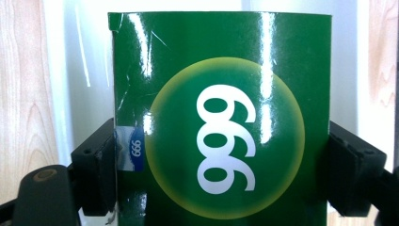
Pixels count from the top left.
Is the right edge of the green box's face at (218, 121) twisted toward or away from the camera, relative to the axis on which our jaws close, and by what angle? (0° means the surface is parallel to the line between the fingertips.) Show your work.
Normal (right, down, forward): (0.02, 0.10, -0.99)
Line between the fingertips: (1.00, 0.01, 0.01)
Result: 1° away
